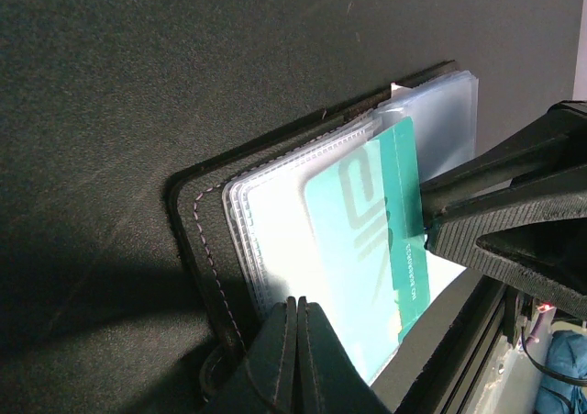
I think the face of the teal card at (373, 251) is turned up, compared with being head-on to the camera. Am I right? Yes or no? No.
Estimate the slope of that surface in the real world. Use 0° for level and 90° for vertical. 4°.
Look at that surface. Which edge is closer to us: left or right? The left edge.
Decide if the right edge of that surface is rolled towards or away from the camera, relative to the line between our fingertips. Away from the camera.
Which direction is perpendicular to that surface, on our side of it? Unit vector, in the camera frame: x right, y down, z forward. (0.68, 0.17, -0.71)
